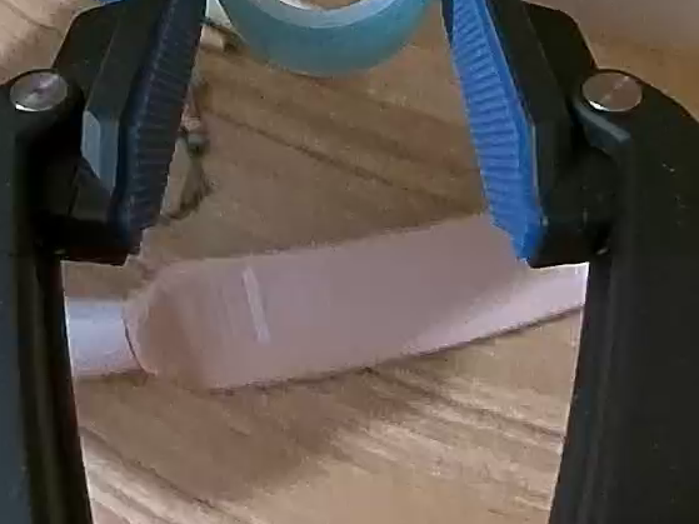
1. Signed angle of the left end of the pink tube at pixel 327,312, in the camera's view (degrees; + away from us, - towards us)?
5
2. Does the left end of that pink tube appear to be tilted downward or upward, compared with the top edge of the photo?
Down
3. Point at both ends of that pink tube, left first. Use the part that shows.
71,334 and 577,251
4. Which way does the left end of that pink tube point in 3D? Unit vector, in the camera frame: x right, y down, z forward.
x=-0.98, y=0.19, z=0.04
